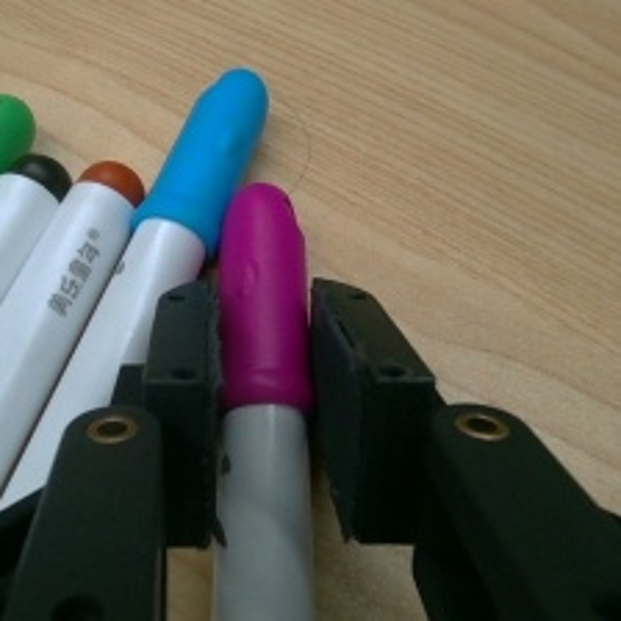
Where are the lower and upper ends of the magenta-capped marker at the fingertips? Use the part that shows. (270,410) and (258,183)
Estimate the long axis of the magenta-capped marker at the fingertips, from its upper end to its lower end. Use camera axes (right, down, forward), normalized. [0.08, 0.83, -0.55]
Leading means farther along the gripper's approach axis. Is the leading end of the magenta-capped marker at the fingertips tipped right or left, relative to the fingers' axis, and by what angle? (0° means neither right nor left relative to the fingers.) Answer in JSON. {"direction": "none", "degrees": 0}
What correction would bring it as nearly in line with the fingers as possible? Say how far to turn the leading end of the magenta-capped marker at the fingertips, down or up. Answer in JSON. {"turn": "down", "degrees": 36}
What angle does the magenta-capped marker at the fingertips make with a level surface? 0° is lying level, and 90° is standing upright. 5 deg
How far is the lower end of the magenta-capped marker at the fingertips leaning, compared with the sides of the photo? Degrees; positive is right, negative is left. 3
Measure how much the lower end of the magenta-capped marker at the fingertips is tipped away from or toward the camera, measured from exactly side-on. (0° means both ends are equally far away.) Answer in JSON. {"direction": "toward", "degrees": 36}
